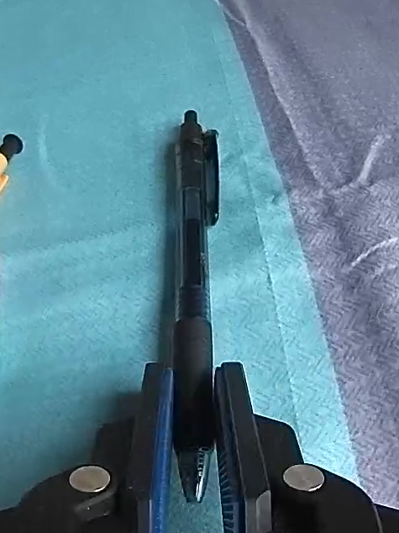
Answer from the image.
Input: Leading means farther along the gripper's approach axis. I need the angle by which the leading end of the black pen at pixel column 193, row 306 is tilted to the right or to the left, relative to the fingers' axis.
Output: 1 deg right
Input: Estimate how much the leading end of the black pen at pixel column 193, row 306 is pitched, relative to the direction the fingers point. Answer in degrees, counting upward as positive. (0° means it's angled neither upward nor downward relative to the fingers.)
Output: 35
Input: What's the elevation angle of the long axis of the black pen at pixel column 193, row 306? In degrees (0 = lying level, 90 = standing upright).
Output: 2 deg
